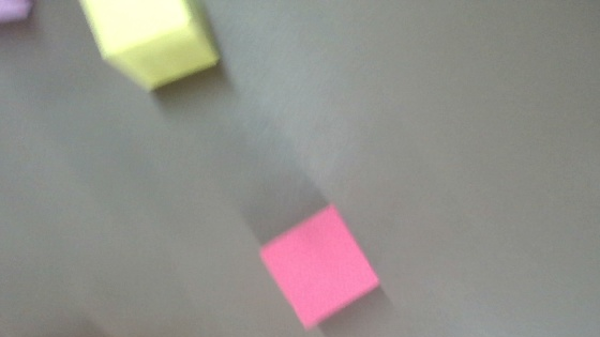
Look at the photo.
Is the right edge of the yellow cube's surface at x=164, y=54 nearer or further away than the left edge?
further away

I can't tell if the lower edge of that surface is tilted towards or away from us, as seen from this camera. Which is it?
away

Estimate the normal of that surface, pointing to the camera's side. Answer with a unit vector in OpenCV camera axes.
(0.34, 0.92, -0.20)

